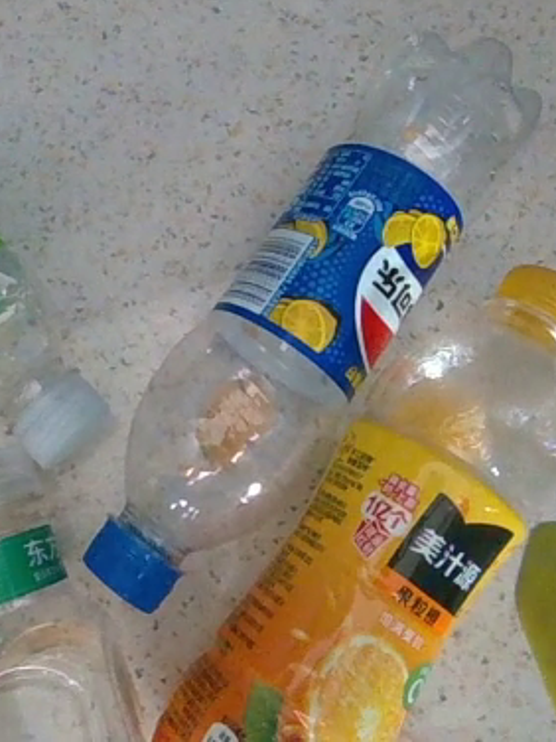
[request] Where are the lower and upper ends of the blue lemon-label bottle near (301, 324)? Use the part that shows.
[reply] (115, 590) and (497, 42)
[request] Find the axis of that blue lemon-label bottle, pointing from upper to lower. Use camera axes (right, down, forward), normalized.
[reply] (-0.57, 0.81, -0.15)
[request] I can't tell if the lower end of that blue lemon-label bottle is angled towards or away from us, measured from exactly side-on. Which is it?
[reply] towards
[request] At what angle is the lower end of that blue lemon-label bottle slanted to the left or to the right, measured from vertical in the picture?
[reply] 35 deg left
